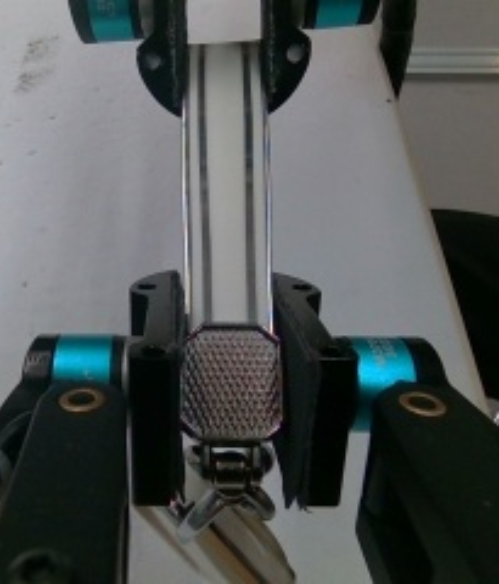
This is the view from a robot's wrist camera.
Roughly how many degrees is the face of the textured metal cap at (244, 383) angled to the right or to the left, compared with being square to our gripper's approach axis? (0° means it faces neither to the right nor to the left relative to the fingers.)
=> Left by 6°.
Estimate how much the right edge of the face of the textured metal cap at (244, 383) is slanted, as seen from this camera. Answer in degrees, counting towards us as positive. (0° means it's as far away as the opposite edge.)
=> -3
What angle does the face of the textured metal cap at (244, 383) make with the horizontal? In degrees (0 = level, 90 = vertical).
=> 21°.
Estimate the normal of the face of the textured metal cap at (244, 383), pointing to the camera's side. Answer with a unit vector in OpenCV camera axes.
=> (0.05, -0.12, -0.99)
